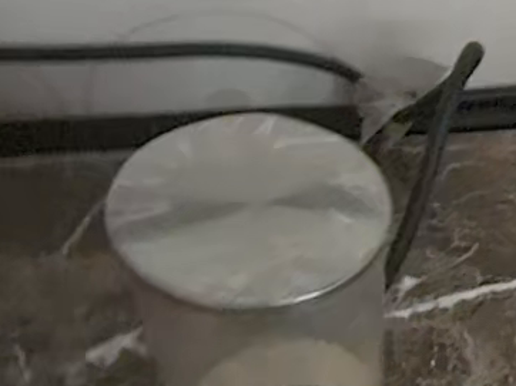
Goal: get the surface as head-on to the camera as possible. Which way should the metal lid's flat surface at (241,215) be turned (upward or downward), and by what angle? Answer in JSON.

{"turn": "down", "degrees": 36}

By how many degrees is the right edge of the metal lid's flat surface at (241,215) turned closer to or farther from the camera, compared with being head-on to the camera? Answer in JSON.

{"direction": "closer", "degrees": 4}

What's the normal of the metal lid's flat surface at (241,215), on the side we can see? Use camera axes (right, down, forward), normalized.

(-0.05, -0.60, -0.80)

